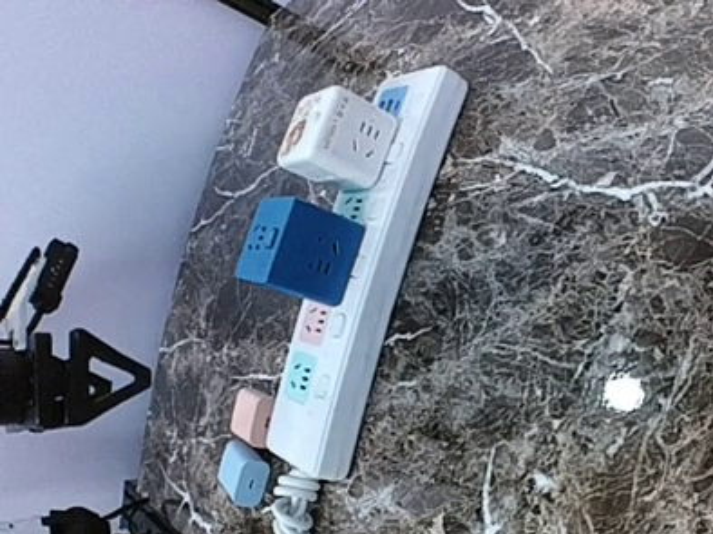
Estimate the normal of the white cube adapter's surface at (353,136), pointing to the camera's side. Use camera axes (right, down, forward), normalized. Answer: [0.54, 0.07, -0.84]
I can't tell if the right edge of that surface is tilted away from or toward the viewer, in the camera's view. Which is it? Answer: away
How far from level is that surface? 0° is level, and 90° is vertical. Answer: 89°
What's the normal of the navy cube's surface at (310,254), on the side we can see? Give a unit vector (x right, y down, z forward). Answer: [0.52, 0.07, -0.85]
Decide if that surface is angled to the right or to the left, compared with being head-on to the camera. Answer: right
